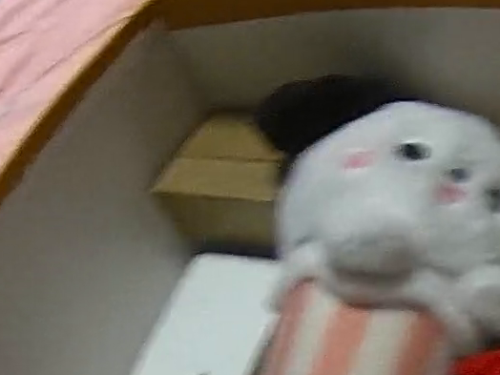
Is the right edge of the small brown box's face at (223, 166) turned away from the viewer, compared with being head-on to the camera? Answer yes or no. No
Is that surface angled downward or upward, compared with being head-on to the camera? Up
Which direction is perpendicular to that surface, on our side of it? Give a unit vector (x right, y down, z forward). x=-0.45, y=-0.63, z=-0.63
